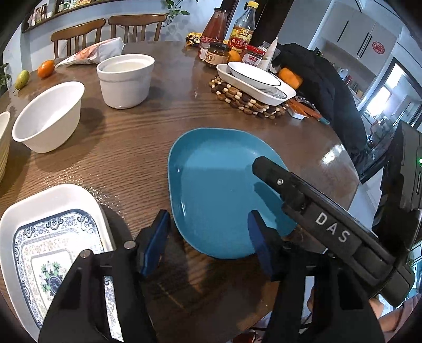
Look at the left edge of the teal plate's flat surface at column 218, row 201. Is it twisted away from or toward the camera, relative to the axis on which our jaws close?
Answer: Toward the camera.
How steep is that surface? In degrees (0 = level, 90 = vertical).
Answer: 2 degrees.
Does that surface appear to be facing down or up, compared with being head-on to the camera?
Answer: Up.
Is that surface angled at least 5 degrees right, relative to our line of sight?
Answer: Yes.
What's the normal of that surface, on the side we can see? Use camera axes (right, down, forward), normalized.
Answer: (0.25, -0.54, -0.80)
